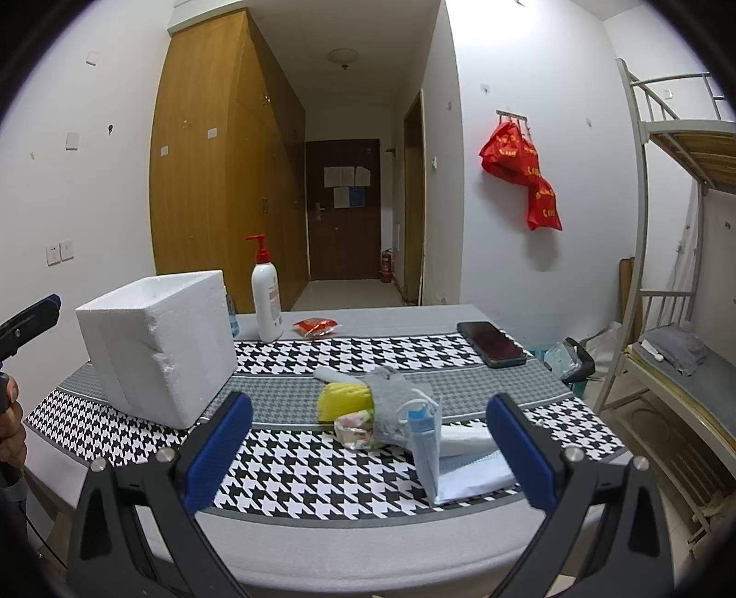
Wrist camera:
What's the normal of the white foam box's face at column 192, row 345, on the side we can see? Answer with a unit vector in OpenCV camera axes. (1.00, 0.00, -0.03)
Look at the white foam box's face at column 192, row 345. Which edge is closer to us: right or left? left
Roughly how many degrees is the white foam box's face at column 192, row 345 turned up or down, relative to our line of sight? down by 4 deg
